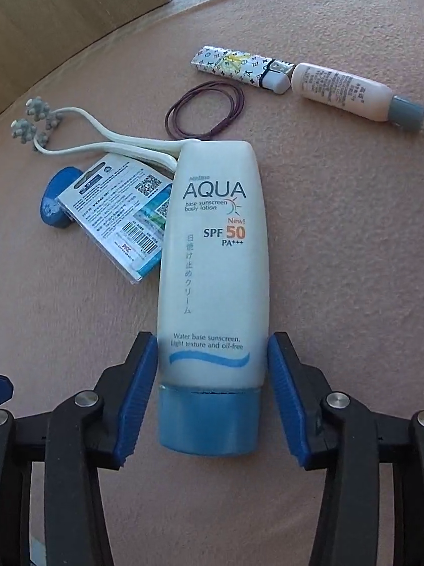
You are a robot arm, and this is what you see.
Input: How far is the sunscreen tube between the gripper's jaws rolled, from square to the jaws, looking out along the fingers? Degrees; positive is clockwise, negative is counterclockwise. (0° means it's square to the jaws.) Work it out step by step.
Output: Ends: upper (217,140); lower (208,455)
Axis, lower to upper (right, down, forward): (0.03, -0.98, 0.22)
Fingers: (-0.01, -0.33, 0.94)
Result: 2
